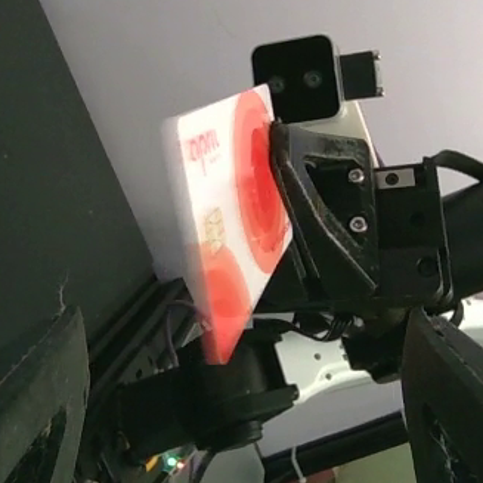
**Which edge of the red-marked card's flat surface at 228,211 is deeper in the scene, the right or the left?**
Right.

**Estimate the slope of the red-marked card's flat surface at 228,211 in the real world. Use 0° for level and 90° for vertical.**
19°.

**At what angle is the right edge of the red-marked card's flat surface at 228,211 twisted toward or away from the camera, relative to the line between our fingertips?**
71° away.

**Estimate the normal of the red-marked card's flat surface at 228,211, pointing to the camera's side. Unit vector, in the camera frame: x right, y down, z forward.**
(0.94, -0.05, -0.33)

